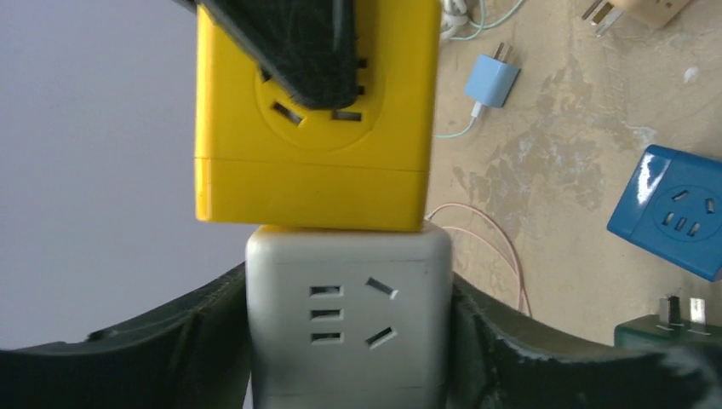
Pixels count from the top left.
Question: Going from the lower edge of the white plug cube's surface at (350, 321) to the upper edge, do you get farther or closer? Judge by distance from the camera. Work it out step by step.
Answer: Normal (right, down, forward): [0.05, 0.15, -0.99]
Result: closer

